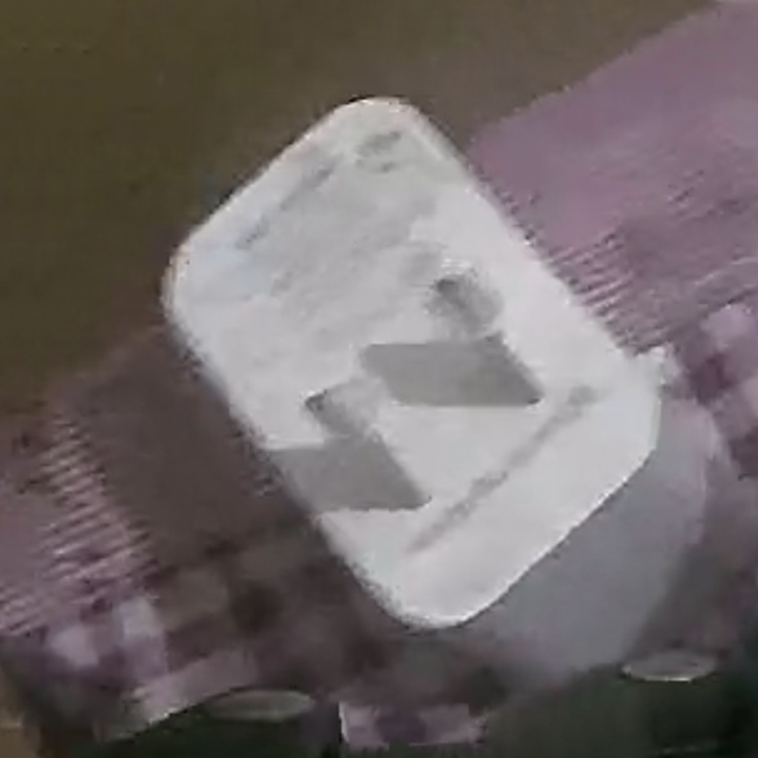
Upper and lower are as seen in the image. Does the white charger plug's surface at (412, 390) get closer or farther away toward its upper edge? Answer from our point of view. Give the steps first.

Normal (right, down, forward): x=-0.31, y=-0.29, z=-0.90
Result: Farther away

